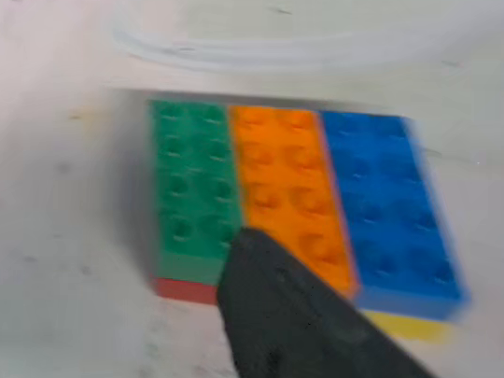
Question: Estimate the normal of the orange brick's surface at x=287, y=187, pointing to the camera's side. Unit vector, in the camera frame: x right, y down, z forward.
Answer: x=0.12, y=-0.44, z=-0.89

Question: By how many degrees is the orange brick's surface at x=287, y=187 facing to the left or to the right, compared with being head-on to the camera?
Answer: 10 degrees to the right

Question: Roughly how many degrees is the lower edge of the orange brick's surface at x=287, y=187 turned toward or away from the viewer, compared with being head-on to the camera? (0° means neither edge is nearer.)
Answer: 27 degrees toward the viewer

